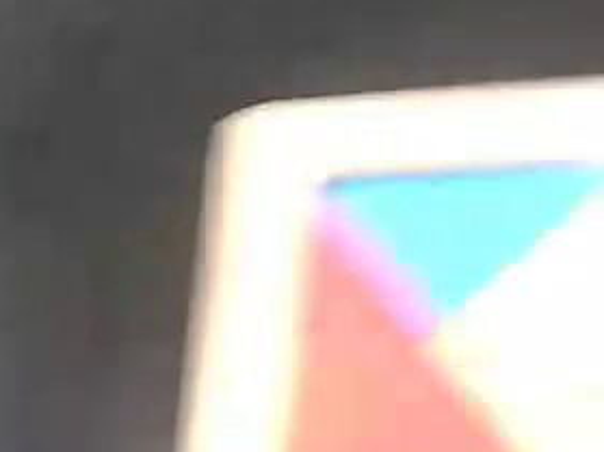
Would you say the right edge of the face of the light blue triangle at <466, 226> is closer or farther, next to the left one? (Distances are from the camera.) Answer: farther
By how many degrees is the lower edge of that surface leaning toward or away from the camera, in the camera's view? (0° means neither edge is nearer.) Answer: 14 degrees away
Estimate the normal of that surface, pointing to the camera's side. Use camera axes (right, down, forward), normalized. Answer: (0.36, 0.20, -0.91)
